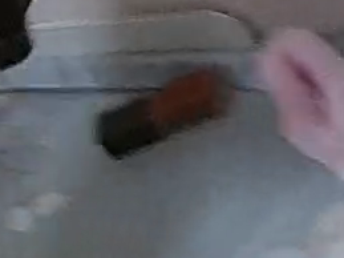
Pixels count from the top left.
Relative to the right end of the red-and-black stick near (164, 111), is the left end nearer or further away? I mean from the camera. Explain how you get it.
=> Ends: left (98, 142); right (231, 81)
Axis, right to left (right, down, forward): (-0.86, 0.39, 0.33)
Result: further away
